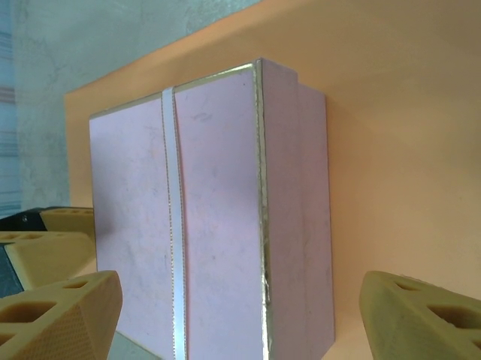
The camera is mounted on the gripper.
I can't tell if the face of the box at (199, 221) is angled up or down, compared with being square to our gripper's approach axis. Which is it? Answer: up
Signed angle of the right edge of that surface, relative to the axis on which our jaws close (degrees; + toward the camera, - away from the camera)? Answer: 38
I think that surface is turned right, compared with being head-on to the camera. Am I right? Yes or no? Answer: no
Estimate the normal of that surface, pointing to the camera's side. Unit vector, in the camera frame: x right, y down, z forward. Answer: (-0.63, 0.06, -0.78)
